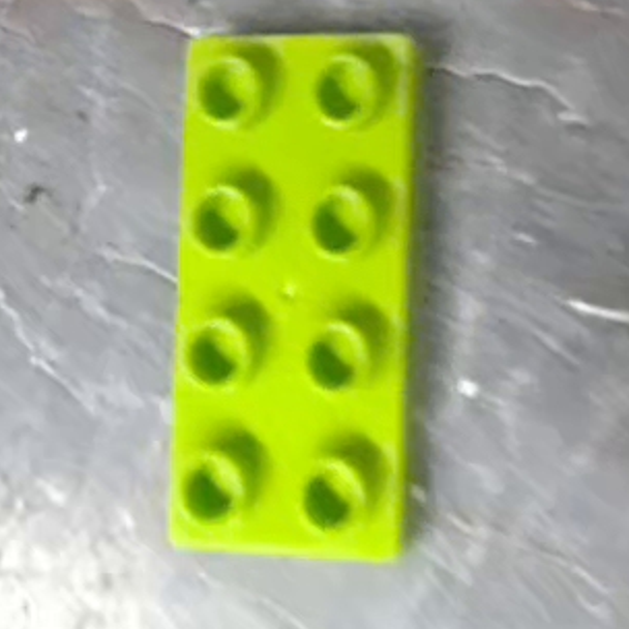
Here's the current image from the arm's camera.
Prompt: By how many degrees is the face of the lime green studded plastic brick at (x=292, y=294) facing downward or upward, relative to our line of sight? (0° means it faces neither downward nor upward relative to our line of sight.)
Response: 0°

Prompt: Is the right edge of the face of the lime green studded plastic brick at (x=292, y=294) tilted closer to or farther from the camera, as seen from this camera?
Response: closer

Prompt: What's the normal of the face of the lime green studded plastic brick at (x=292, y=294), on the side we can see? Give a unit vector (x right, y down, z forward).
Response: [-0.29, 0.01, -0.96]

